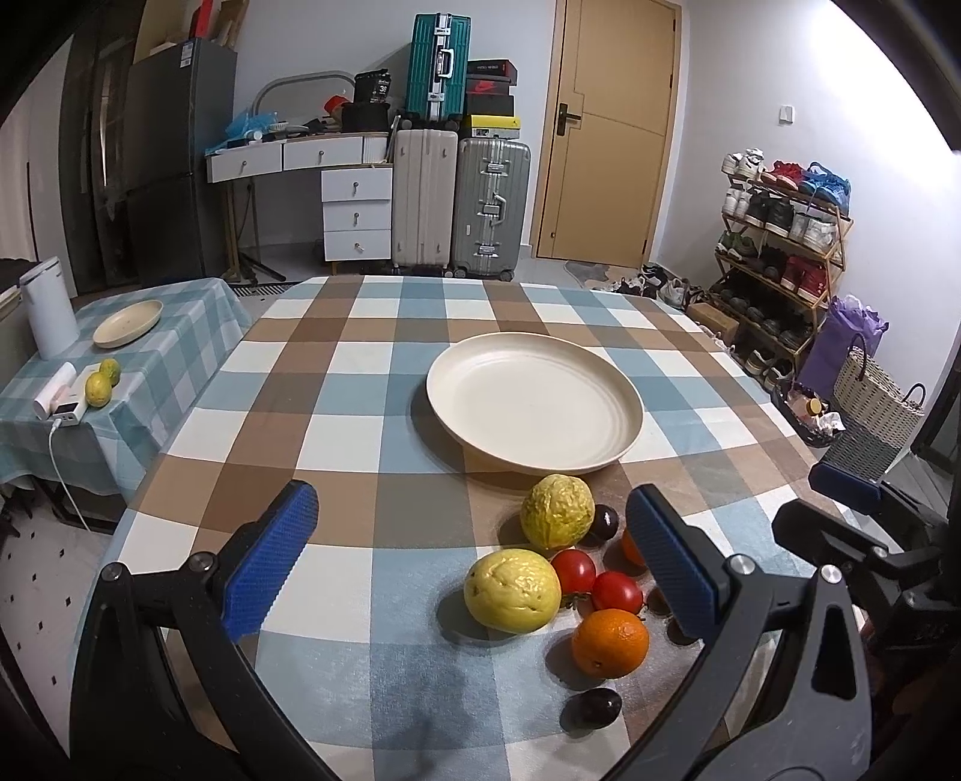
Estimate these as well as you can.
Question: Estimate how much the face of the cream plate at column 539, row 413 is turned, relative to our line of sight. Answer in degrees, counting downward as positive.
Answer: -49

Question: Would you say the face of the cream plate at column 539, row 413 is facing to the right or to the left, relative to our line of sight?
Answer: To the right.

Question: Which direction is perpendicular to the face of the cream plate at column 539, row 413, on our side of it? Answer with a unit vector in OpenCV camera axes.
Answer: x=0.12, y=-0.78, z=-0.62

